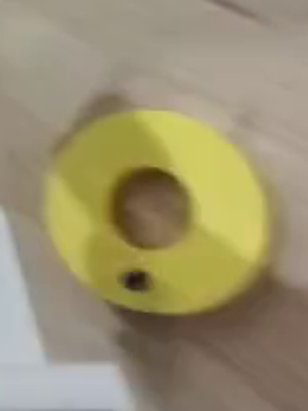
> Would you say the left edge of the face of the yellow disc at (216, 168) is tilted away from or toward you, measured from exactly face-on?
Away from me.
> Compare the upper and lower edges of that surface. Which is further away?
The upper edge.
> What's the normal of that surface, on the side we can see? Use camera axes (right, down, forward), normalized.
x=-0.23, y=-0.18, z=-0.95
